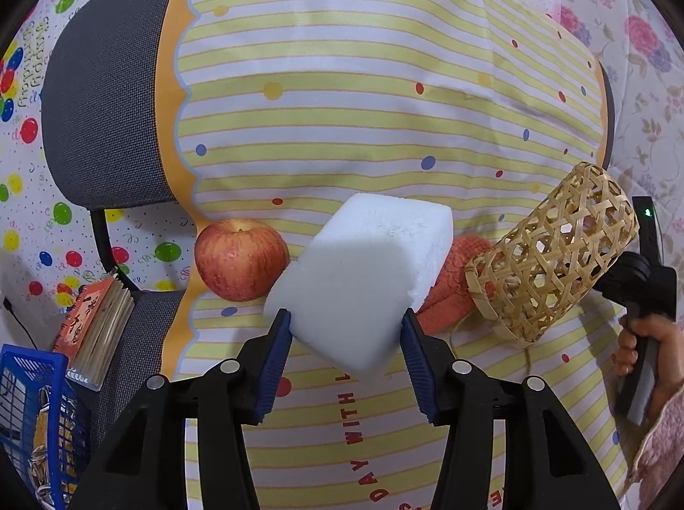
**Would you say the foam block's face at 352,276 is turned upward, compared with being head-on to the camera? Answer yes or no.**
Yes.

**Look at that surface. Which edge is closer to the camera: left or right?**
Right.

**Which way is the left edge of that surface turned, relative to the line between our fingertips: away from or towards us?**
Away.

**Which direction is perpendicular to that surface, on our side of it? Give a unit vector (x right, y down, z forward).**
[-0.16, -0.54, -0.83]

